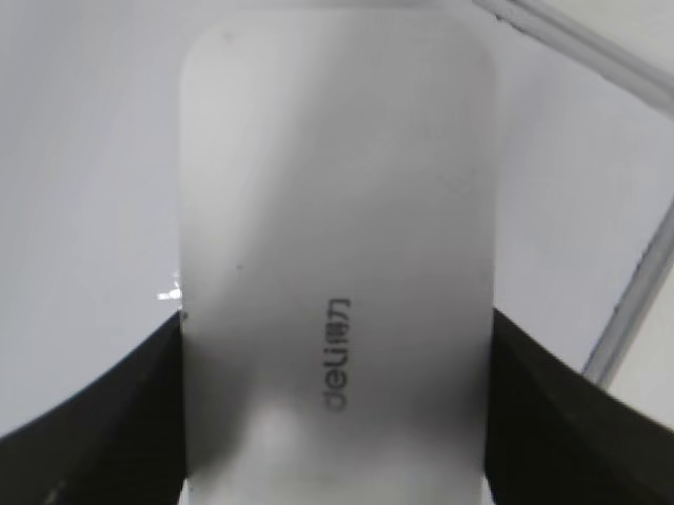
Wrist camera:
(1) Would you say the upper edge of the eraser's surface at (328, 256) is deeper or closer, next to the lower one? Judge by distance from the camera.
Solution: Closer.
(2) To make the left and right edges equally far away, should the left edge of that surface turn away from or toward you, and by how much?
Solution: Turn it toward me by 1 degree.
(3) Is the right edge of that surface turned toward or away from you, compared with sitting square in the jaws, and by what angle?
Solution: Toward me by 2 degrees.
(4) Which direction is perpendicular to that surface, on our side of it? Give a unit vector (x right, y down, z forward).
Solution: [0.00, 0.14, -0.99]
